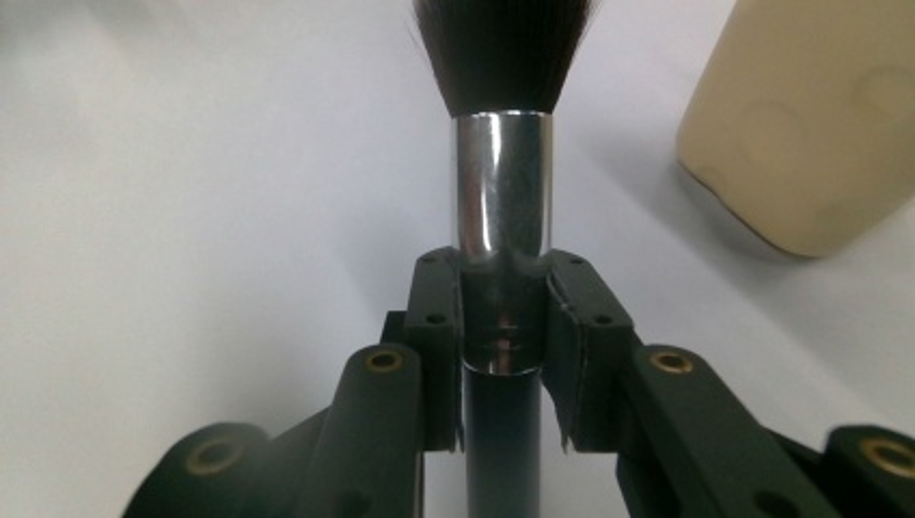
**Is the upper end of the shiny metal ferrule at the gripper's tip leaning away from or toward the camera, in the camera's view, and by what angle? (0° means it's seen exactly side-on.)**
Toward by 14 degrees

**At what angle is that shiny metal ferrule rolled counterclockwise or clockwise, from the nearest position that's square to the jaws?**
Counterclockwise by 4 degrees

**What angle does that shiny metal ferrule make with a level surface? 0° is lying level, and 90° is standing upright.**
45 degrees

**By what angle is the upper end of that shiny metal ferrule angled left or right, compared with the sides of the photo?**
Left by 2 degrees

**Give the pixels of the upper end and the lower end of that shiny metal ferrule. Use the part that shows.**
500,112 and 508,374

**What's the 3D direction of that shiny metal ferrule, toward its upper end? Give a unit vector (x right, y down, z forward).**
(-0.06, -0.97, -0.25)

